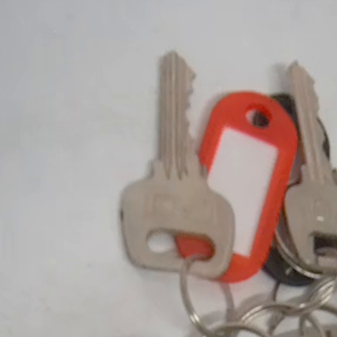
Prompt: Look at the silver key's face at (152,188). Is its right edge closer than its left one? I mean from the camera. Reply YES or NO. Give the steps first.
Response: Normal (right, down, forward): x=0.23, y=-0.59, z=-0.77
Result: NO

